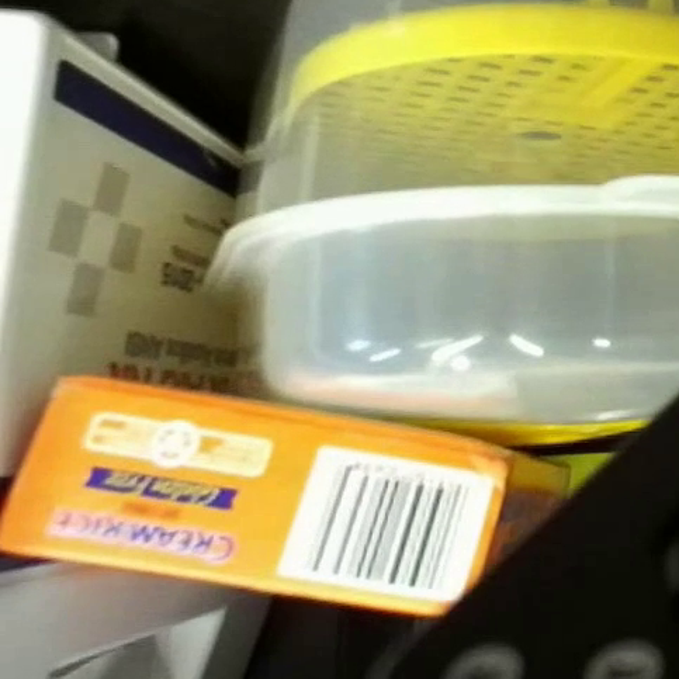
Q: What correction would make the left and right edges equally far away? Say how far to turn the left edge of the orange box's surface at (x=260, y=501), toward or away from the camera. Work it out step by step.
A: Normal (right, down, forward): [-0.27, -0.15, -0.95]
Result: turn it 19 degrees toward the camera
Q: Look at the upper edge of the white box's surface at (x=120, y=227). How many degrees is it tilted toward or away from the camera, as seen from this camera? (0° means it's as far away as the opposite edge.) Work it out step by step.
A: Normal (right, down, forward): [0.96, -0.01, -0.29]
Result: 1 degree away from the camera
